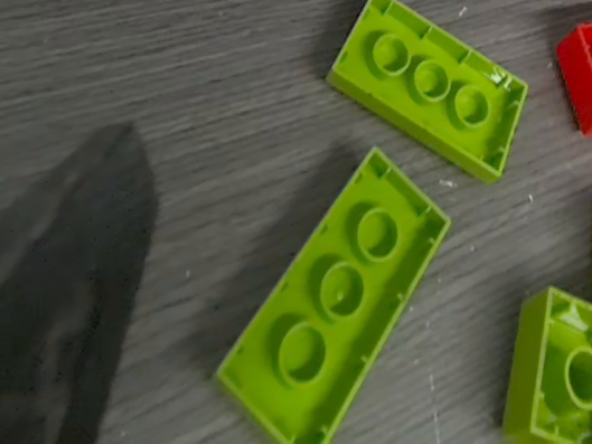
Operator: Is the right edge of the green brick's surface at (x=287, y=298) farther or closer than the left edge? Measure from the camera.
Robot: Farther.
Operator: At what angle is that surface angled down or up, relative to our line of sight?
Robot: Up by 8 degrees.
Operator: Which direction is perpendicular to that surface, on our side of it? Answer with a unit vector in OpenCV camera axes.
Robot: [0.27, -0.20, -0.94]
